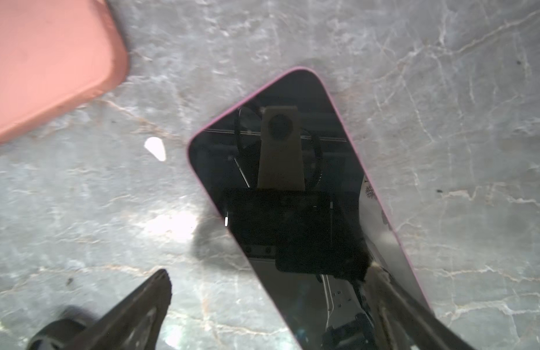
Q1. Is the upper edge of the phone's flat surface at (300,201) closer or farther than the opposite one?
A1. closer

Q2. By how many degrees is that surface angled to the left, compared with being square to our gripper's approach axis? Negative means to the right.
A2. 4

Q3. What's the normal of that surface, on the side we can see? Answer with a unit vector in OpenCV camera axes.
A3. [-0.04, 0.18, -0.98]

